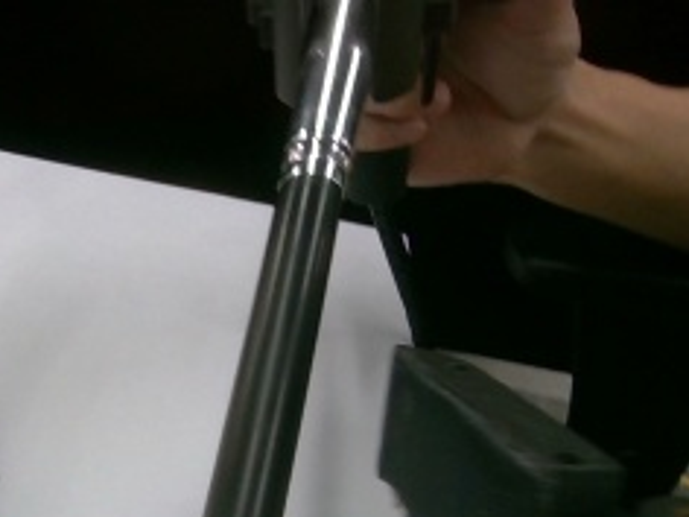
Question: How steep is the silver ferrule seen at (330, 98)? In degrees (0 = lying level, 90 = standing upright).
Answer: 36°

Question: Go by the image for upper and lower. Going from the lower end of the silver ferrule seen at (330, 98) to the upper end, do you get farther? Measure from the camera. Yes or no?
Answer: yes

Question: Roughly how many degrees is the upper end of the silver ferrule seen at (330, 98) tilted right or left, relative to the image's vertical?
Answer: right by 11°

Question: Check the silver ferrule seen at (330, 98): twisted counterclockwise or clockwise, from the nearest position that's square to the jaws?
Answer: clockwise

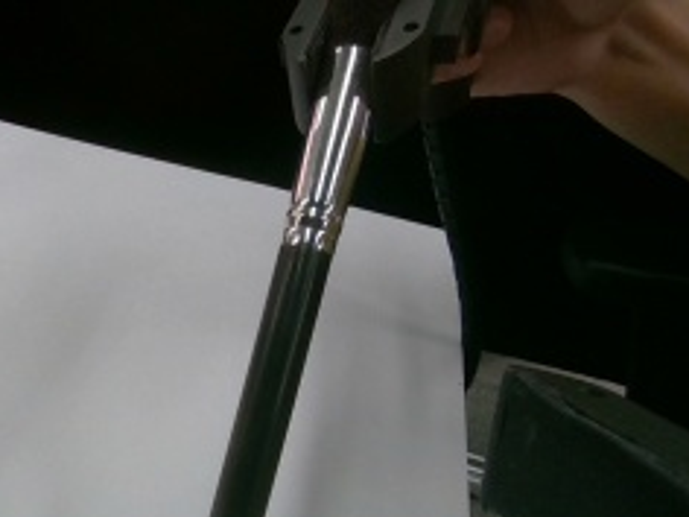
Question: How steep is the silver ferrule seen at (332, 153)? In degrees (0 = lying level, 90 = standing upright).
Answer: 51°

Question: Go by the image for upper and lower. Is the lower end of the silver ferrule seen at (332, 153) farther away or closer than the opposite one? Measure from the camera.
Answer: closer

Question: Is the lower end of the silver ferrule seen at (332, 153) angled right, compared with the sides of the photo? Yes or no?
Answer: no

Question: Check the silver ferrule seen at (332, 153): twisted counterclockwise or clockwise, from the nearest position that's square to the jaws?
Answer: clockwise

